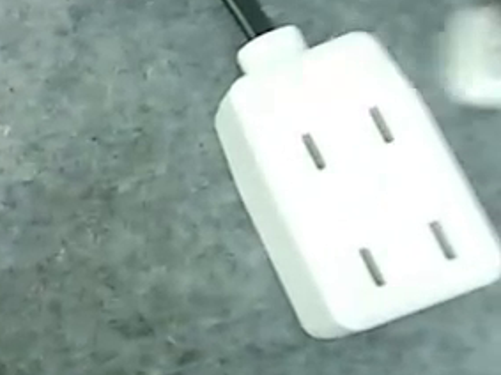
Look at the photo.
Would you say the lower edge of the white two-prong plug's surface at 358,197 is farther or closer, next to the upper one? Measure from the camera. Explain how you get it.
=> Normal (right, down, forward): (0.14, -0.22, -0.97)
Result: Closer.
